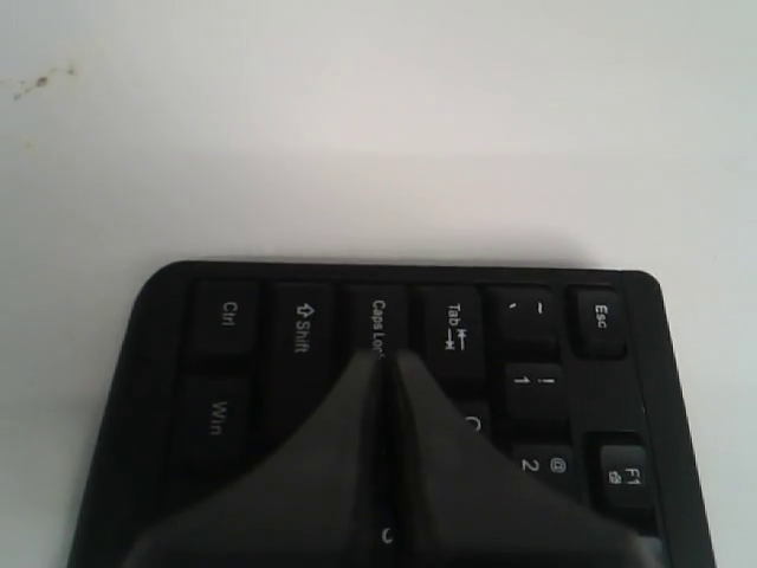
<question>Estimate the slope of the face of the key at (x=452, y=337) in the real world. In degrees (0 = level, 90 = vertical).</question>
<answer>1 degree</answer>
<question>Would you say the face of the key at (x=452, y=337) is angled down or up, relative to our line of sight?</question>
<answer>Up</answer>
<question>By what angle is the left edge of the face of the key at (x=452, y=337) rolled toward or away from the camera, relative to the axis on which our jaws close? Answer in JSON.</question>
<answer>{"direction": "toward", "degrees": 3}</answer>
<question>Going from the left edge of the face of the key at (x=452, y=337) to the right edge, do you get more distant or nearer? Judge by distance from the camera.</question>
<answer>More distant</answer>
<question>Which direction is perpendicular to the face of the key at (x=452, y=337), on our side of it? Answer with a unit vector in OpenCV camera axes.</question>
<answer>x=0.09, y=-0.37, z=-0.93</answer>
